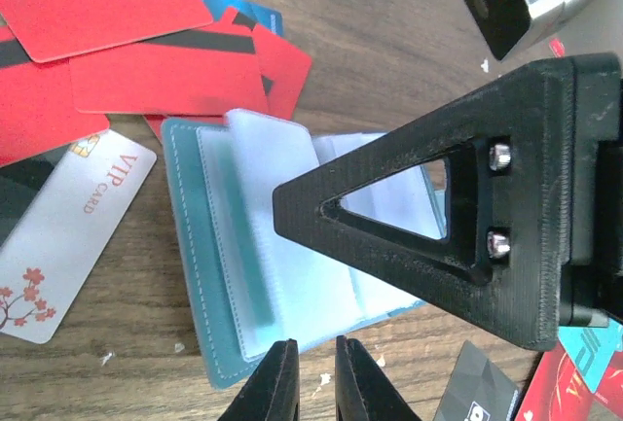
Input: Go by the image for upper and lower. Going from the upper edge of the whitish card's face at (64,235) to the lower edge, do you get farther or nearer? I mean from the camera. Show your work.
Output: Normal (right, down, forward): x=0.45, y=-0.27, z=-0.85
Result: nearer
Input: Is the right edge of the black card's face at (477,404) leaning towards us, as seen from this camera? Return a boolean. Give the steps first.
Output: Normal (right, down, forward): x=0.44, y=-0.28, z=-0.85
Result: false
